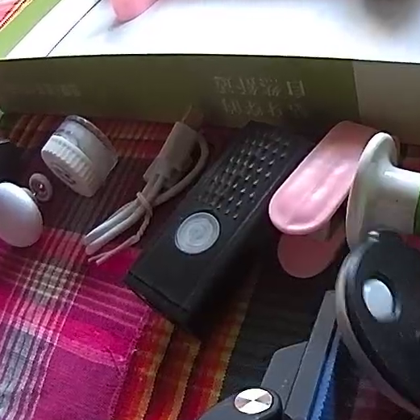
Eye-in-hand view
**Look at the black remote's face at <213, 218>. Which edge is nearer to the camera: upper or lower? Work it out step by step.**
Normal (right, down, forward): [-0.34, -0.58, -0.74]
Result: lower

